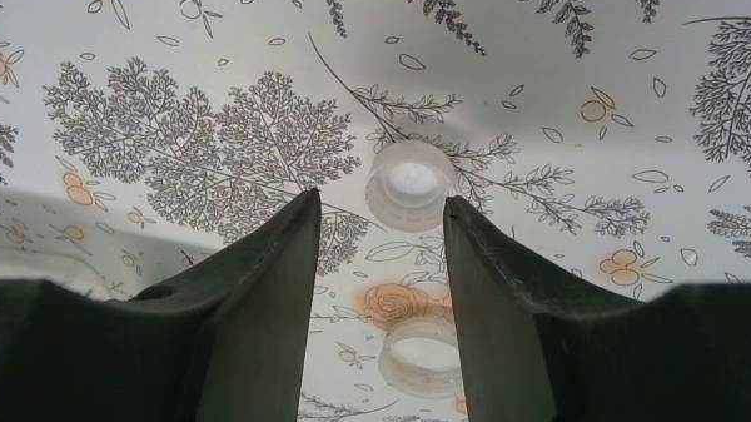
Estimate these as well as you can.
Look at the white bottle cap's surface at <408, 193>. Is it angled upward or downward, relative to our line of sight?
down
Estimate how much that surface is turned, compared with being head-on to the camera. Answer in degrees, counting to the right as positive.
-3
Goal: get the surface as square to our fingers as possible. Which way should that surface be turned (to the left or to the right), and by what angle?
turn it right by 5°
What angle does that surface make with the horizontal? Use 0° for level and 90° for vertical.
8°
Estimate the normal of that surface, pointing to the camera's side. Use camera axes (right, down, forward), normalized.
(-0.10, 0.51, -0.86)
